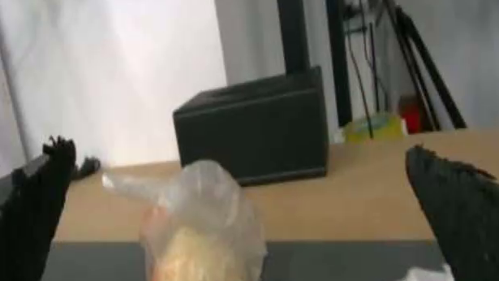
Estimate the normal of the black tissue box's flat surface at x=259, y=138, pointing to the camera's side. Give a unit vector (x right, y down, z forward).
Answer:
x=-0.10, y=0.29, z=-0.95
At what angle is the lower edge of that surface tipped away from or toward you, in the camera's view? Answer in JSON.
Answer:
{"direction": "away", "degrees": 16}
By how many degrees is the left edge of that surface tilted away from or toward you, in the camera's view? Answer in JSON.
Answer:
{"direction": "away", "degrees": 4}
